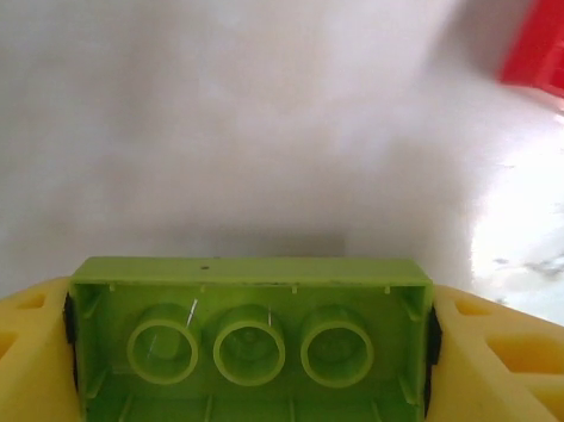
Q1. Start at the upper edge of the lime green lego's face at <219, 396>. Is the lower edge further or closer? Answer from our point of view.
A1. Further.

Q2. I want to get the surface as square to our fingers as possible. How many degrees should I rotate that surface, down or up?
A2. Turn it down by 20 degrees.

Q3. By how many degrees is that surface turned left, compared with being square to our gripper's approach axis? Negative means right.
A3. 2

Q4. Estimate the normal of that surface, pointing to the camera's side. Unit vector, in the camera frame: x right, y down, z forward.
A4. (0.02, 0.26, -0.97)

